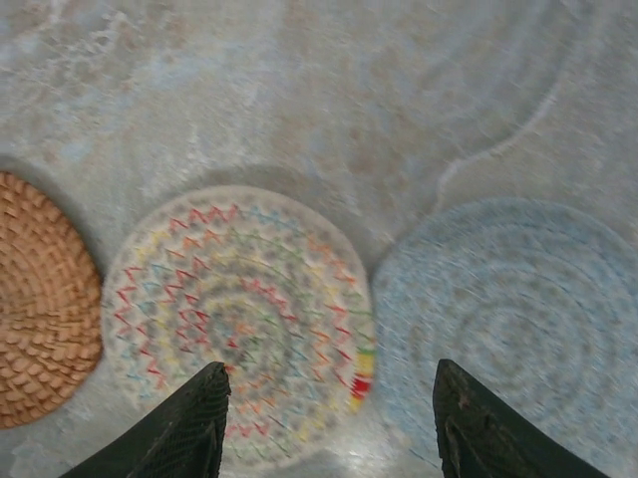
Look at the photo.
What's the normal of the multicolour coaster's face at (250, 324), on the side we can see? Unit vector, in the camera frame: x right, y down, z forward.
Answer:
x=-0.10, y=0.10, z=-0.99
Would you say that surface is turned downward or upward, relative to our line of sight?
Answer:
Down
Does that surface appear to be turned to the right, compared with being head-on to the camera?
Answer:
No
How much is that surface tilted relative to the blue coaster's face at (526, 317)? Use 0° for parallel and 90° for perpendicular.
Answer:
1°
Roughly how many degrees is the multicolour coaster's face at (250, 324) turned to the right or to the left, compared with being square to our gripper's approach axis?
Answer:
5° left
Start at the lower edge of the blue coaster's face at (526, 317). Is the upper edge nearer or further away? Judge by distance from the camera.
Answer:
Nearer
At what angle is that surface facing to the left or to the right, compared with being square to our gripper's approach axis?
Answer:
6° left
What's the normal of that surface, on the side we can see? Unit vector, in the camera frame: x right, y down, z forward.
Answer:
x=-0.12, y=0.09, z=-0.99
